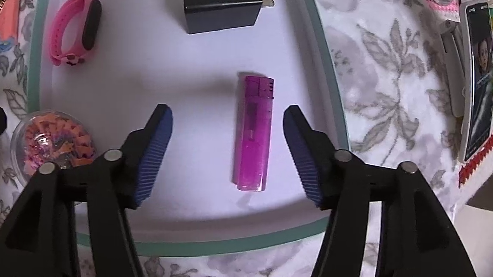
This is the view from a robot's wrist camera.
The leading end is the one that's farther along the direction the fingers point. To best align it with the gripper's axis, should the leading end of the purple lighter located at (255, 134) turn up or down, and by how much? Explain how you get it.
Ends: upper (262, 76); lower (245, 190)
Axis, lower to upper (right, down, forward): x=0.14, y=-0.99, z=-0.09
Fingers: x=-0.08, y=-0.60, z=0.80
Result: turn it down by 59°
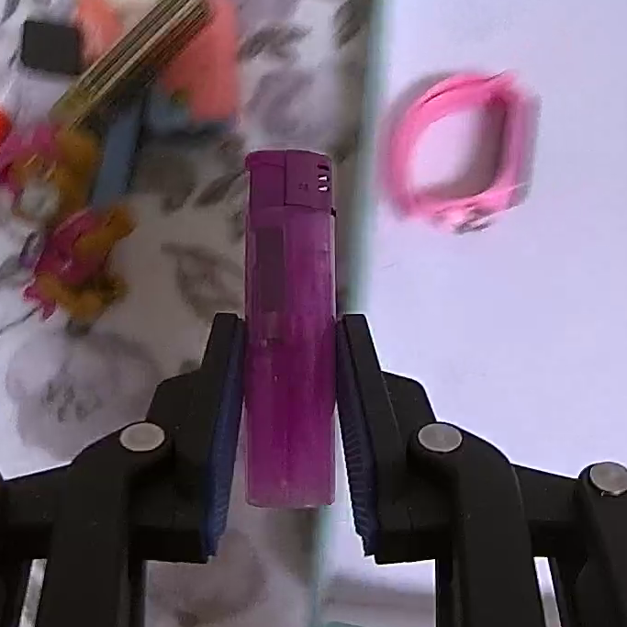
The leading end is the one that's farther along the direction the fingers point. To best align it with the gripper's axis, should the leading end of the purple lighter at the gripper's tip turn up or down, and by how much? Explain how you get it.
Ends: upper (288, 150); lower (292, 509)
Axis, lower to upper (right, down, forward): x=-0.02, y=-0.99, z=0.11
Fingers: x=-0.05, y=-0.47, z=0.88
Result: turn it down by 56°
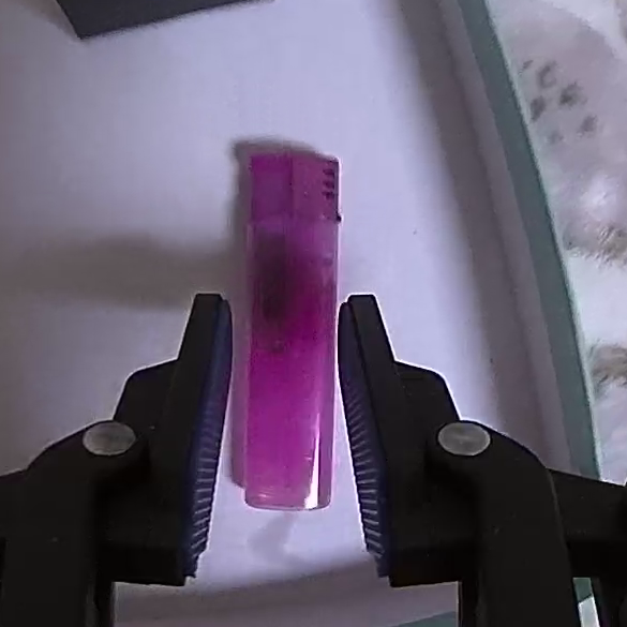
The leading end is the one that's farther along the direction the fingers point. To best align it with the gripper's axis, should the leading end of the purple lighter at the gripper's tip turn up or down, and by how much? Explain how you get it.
Ends: upper (297, 150); lower (282, 509)
Axis, lower to upper (right, down, forward): x=0.04, y=-1.00, z=-0.04
Fingers: x=-0.05, y=-0.50, z=0.87
Result: turn it down by 62°
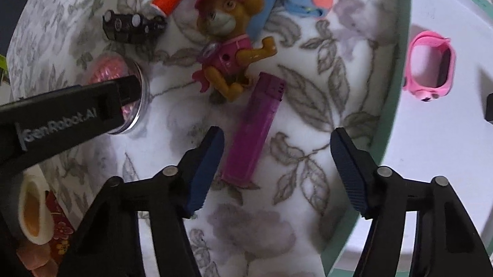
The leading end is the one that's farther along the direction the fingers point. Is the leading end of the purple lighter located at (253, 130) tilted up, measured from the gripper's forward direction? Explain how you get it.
Ends: upper (274, 76); lower (233, 184)
Axis, lower to upper (right, down, forward): x=0.35, y=-0.93, z=-0.11
Fingers: x=0.12, y=-0.53, z=0.84
Result: yep
